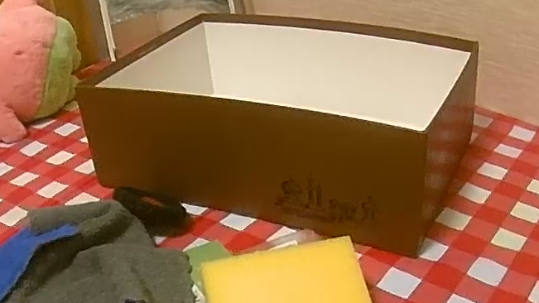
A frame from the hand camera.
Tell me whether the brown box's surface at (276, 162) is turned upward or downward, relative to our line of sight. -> down
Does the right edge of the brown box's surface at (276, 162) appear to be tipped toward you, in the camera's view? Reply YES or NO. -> YES
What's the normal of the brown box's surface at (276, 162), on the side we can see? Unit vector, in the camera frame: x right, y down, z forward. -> x=-0.44, y=0.46, z=-0.77
